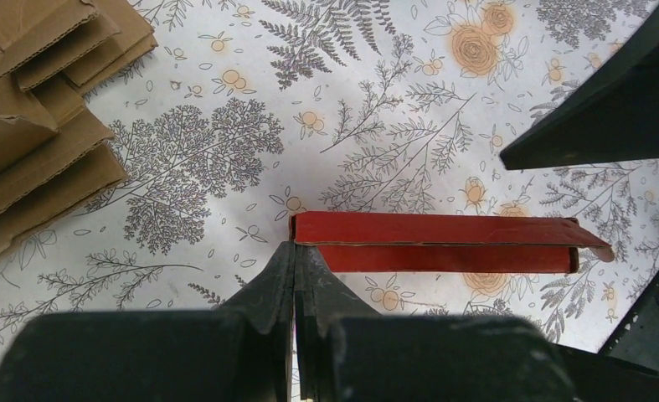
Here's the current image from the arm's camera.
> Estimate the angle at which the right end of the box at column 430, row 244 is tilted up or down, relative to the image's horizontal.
1 deg down
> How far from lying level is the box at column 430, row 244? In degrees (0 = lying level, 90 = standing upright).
8 deg
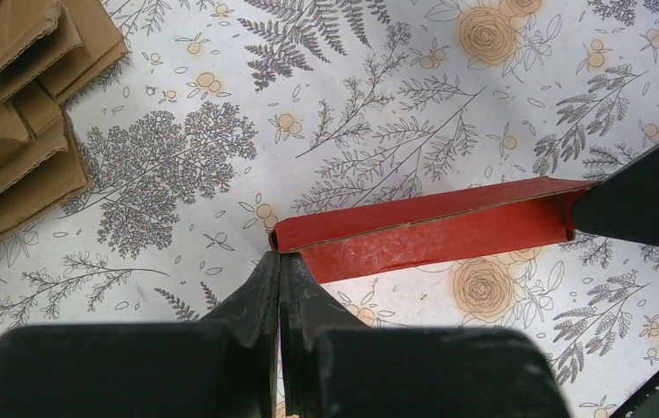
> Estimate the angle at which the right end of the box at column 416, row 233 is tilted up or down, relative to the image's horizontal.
10 deg up
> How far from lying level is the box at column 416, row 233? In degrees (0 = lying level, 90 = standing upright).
1 deg
